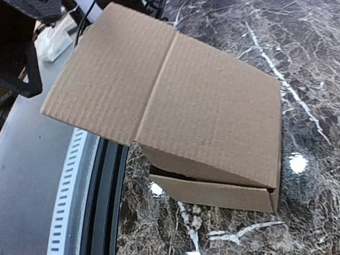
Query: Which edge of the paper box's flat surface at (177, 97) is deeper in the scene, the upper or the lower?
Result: Upper
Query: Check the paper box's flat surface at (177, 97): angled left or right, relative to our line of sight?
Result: Right
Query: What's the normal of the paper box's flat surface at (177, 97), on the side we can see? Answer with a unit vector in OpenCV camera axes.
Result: (0.29, -0.36, -0.89)
